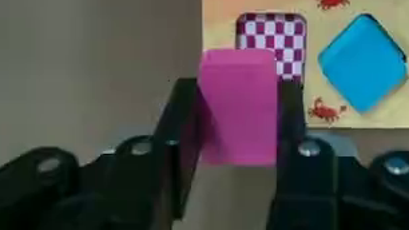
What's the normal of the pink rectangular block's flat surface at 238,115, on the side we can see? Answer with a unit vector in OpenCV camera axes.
[-0.01, 0.38, -0.92]

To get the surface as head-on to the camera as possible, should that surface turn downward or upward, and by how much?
Turn it 23° up

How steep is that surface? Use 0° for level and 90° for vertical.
11°

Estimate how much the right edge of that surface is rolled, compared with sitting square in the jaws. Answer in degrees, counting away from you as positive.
7

